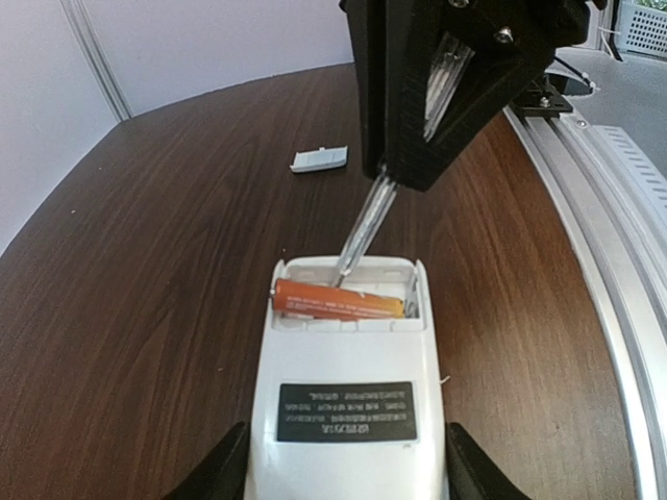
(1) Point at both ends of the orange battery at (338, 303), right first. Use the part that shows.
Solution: (404, 310) and (273, 296)
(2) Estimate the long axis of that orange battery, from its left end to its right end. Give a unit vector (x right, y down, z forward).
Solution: x=0.99, y=0.12, z=0.09
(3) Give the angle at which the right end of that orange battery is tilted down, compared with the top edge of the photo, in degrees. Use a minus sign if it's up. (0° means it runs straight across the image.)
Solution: 6
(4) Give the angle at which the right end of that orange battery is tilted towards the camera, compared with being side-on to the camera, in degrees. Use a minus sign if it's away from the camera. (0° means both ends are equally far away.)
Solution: -7
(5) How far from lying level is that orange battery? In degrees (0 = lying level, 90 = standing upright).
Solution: 21°
